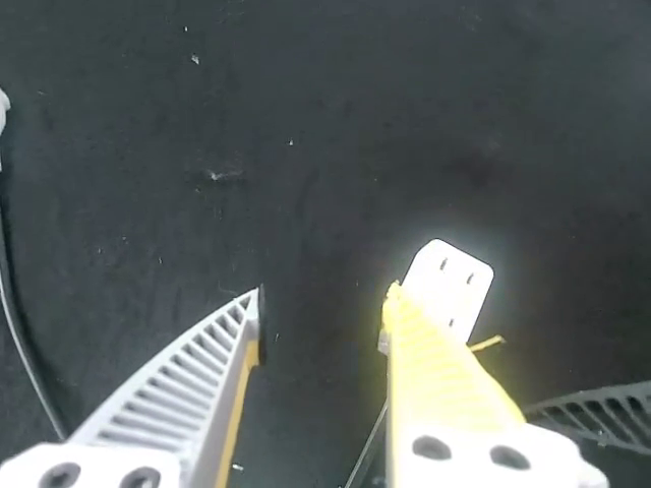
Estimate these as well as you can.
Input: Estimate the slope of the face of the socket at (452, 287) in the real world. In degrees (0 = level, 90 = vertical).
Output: 1°
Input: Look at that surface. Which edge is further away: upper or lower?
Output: the upper edge
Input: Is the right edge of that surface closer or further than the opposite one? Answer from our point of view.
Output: further
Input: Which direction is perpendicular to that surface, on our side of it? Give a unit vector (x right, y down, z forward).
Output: [0.10, -0.37, -0.92]
